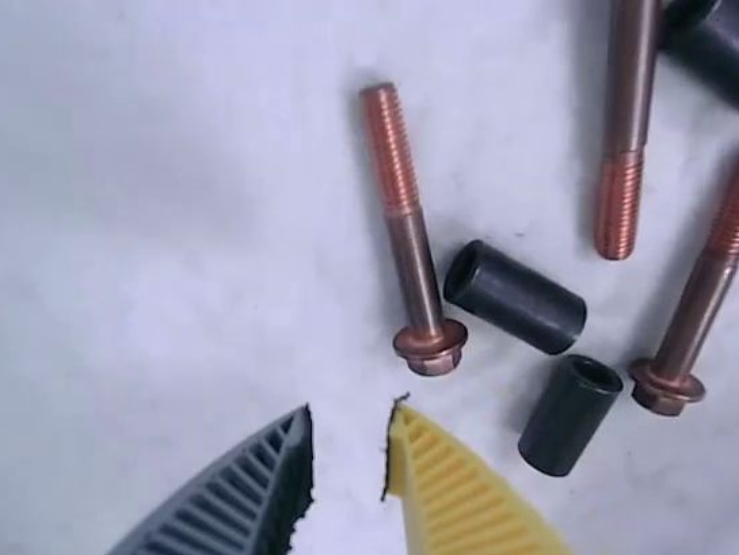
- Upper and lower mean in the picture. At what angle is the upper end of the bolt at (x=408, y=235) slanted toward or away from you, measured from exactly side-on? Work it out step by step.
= Ends: upper (x=377, y=84); lower (x=436, y=376)
Axis, lower to upper (right, down, forward): [-0.22, -0.93, -0.30]
Result: Toward by 15°
